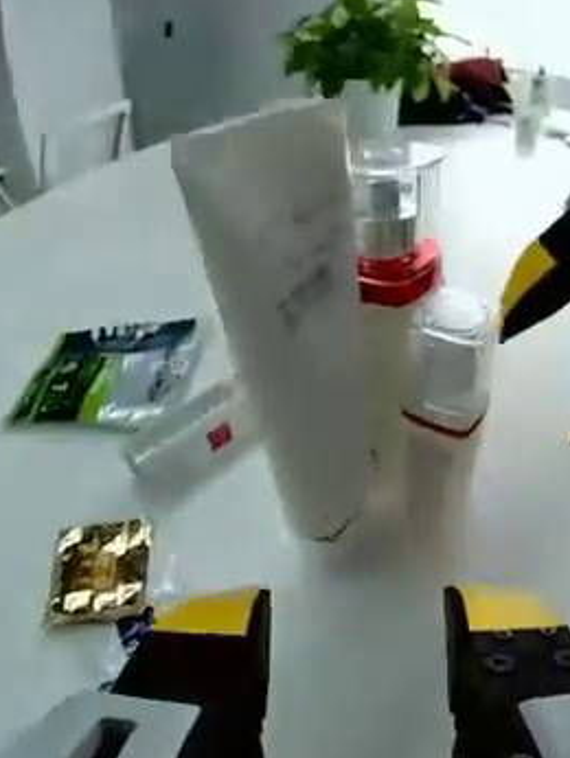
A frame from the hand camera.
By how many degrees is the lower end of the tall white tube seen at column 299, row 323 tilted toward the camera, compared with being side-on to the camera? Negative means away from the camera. -38
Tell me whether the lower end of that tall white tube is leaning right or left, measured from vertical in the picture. Right
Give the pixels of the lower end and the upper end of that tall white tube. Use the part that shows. column 341, row 539 and column 261, row 107
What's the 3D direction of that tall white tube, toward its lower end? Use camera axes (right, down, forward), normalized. [0.18, 0.79, 0.59]
